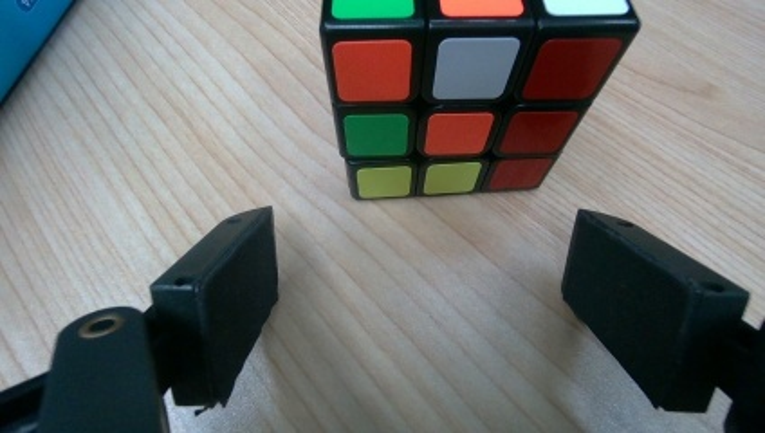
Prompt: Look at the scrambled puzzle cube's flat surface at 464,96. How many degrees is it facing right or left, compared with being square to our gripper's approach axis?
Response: Right by 3 degrees

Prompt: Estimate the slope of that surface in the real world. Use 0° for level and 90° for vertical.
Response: 89 degrees

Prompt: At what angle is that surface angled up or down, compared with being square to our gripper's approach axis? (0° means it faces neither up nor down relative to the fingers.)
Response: Down by 44 degrees

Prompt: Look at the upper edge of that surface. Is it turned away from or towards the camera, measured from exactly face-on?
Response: Towards the camera

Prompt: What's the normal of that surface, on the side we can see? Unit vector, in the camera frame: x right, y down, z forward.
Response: [0.03, 0.87, -0.49]

